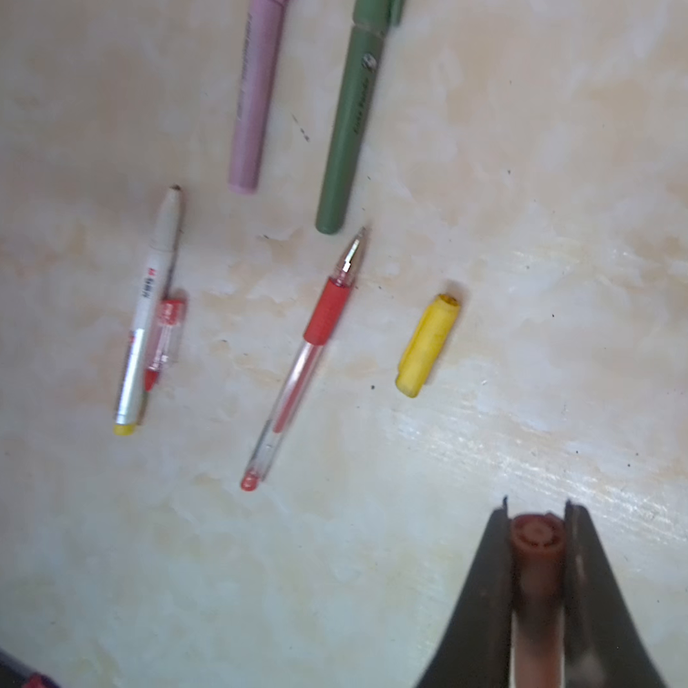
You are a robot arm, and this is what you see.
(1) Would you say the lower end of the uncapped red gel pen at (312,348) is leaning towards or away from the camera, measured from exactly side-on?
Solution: away
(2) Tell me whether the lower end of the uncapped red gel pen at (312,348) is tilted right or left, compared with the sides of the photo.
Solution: left
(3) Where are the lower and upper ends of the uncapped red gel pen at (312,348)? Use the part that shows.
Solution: (248,491) and (365,228)
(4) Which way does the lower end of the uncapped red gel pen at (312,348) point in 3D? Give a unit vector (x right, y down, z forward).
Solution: x=-0.35, y=0.78, z=0.52
